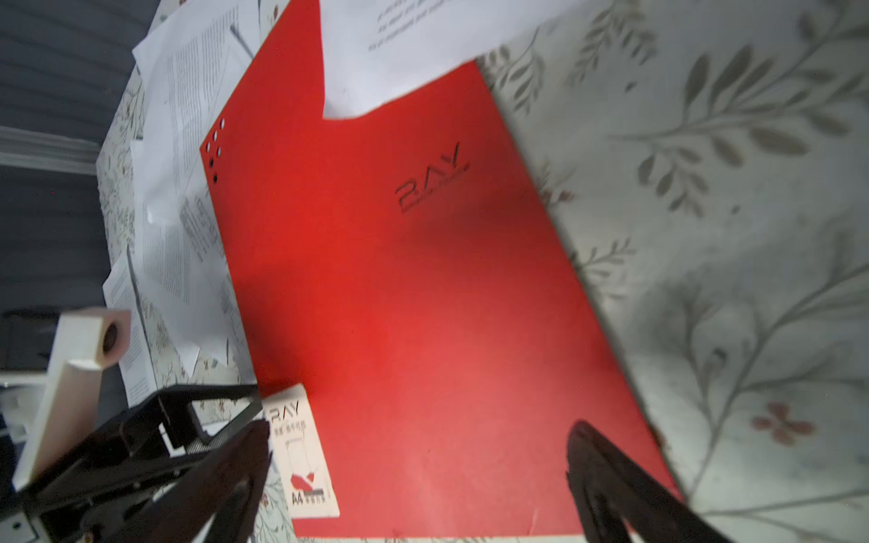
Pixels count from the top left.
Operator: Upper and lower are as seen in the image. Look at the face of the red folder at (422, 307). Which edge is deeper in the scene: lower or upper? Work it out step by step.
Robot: Normal (right, down, forward): [-0.49, 0.07, -0.87]
Result: lower
